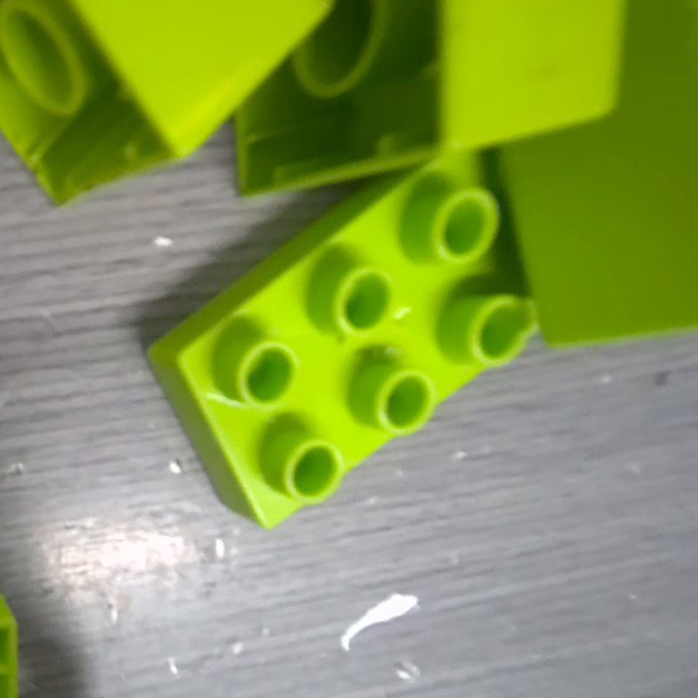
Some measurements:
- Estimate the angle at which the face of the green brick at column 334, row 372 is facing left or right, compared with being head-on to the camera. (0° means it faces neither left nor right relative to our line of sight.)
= 42 degrees right
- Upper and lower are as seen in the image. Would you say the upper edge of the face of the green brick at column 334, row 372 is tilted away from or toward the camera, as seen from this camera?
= toward
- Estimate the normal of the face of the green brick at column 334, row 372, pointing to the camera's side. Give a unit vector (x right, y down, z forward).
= (0.67, 0.11, -0.73)
